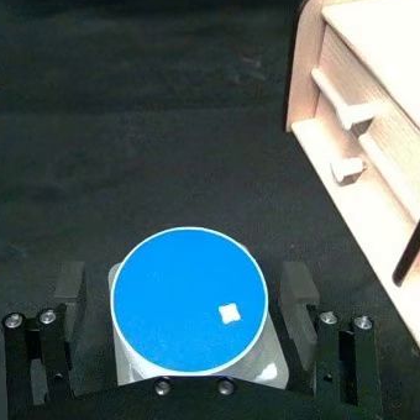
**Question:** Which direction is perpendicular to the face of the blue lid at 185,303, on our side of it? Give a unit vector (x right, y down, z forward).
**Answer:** (-0.01, -0.57, -0.82)

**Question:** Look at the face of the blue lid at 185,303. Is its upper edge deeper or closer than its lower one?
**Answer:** Deeper

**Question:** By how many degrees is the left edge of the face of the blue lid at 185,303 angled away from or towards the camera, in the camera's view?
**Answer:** Away from the camera by 3 degrees

